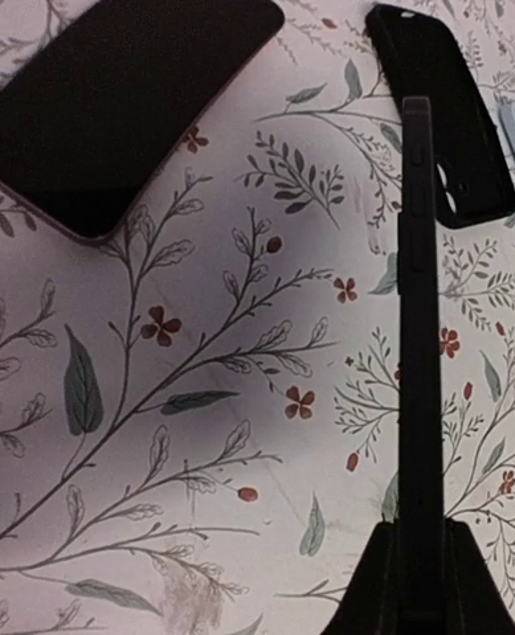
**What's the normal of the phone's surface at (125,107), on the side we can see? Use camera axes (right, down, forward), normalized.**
[0.38, -0.13, -0.92]

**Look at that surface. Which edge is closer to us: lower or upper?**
The lower edge.

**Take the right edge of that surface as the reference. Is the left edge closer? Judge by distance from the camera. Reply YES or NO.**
YES

